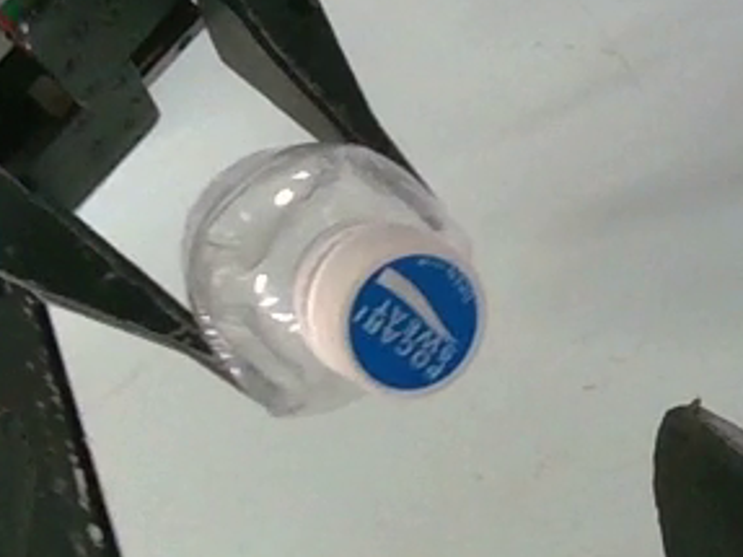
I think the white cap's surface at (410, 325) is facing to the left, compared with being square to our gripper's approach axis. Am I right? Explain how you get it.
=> Normal (right, down, forward): [0.27, 0.12, -0.96]
Fingers: [-0.02, -0.77, 0.64]
Result: No
